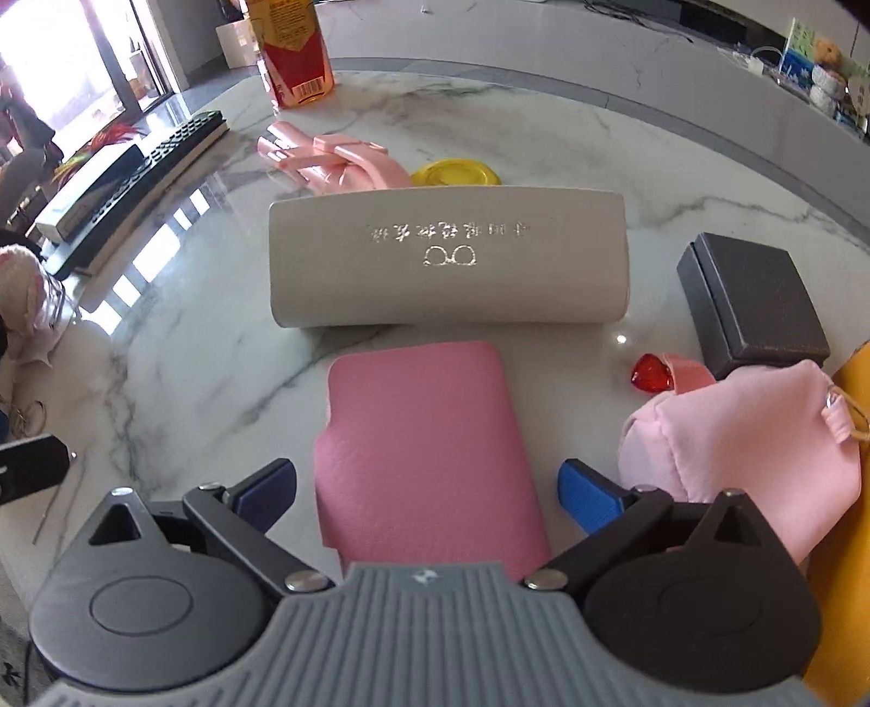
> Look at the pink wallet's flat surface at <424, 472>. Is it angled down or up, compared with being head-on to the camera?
Up.
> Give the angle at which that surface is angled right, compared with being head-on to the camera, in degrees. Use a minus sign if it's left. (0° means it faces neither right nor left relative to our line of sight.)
0
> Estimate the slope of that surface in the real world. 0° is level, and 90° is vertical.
6°.
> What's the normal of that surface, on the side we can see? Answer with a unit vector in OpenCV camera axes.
x=0.02, y=-0.55, z=-0.84
